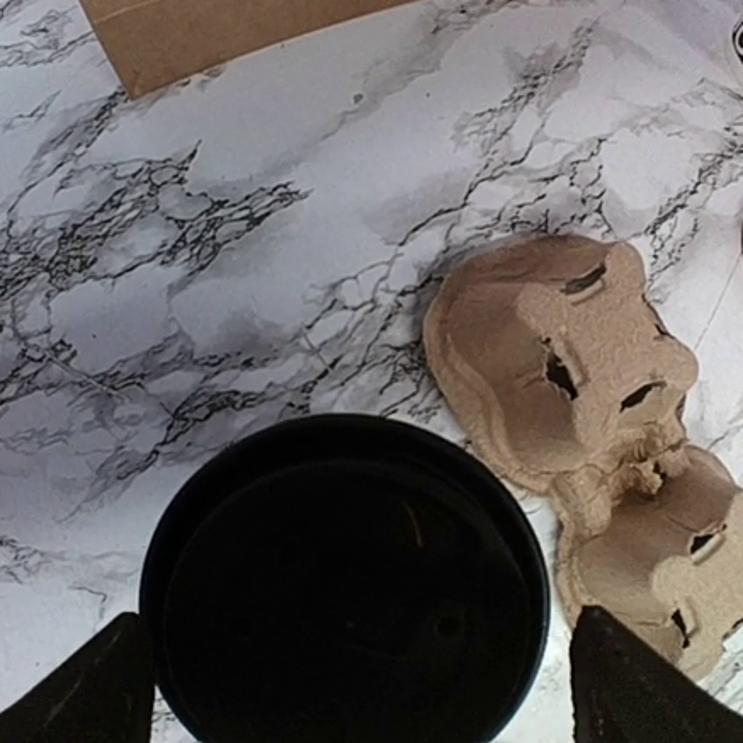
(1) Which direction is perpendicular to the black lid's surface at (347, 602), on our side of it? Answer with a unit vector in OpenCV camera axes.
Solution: x=0.11, y=-0.11, z=-0.99
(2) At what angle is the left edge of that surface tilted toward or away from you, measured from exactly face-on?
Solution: Toward by 4°.
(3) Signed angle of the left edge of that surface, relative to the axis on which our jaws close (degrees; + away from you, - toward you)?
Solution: -6
